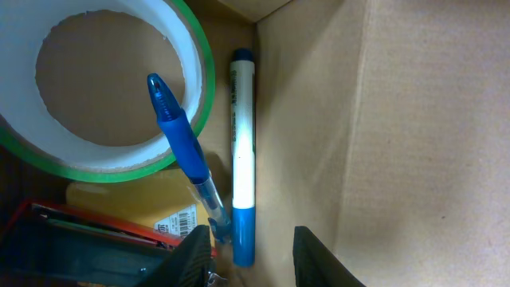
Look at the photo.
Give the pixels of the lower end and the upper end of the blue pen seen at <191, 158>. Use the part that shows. <230, 240> and <150, 74>
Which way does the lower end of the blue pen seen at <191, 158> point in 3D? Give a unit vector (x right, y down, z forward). (0.10, 0.64, 0.76)
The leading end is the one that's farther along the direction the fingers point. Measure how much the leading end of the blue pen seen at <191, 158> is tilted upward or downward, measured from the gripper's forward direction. Down by 64 degrees.
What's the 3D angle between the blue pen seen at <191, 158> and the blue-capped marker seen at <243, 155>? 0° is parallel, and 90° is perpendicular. 50 degrees.
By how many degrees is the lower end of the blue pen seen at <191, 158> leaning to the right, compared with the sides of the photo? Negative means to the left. 26
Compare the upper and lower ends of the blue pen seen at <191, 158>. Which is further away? Lower.
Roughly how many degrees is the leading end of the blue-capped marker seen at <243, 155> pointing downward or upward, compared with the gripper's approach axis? Up by 66 degrees.
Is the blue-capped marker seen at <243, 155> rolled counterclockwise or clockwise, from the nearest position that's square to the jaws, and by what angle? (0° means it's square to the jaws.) CCW by 1 degree.
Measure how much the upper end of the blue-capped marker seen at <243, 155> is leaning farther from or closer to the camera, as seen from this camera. Closer by 3 degrees.
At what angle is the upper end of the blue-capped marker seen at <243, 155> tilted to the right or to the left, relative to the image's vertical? Left by 1 degree.
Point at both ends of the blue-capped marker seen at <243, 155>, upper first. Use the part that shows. <241, 49> and <245, 266>
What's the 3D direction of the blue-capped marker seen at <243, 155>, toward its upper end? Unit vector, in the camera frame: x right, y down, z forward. (-0.02, -1.00, 0.00)
